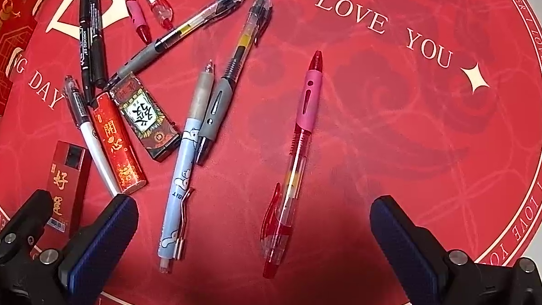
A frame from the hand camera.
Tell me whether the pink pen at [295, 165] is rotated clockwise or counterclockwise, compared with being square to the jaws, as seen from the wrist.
Clockwise
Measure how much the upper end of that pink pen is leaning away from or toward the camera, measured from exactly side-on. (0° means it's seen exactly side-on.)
8° away
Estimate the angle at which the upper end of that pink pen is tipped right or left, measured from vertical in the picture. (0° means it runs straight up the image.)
14° right
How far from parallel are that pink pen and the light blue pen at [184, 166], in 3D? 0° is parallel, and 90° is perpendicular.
6°
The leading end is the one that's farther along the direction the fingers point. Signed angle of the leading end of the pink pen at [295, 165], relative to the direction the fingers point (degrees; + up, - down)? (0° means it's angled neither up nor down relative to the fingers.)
61
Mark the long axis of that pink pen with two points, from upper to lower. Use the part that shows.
[320, 51] and [263, 277]
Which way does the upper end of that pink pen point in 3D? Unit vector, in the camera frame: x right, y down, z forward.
x=0.25, y=-0.96, z=0.13
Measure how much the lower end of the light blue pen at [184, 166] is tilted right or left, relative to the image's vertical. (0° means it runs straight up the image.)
12° left
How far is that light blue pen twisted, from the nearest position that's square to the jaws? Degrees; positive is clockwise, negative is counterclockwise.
11
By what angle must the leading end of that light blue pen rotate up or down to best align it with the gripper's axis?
Turn it 59° down
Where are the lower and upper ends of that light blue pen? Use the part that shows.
[165, 273] and [210, 60]
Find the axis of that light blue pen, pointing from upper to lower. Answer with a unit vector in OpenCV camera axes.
x=-0.16, y=0.97, z=-0.17
